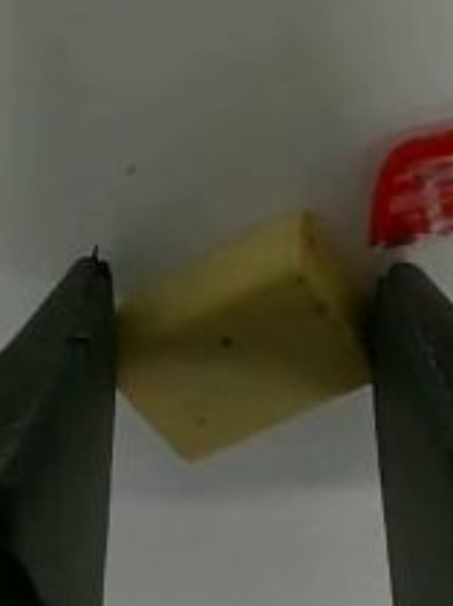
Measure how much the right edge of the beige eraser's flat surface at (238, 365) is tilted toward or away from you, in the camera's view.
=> Toward by 4°
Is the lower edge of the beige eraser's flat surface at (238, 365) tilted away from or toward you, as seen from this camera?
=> Away
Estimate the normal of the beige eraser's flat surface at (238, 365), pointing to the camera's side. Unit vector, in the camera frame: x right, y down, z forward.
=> [-0.06, 0.67, -0.74]
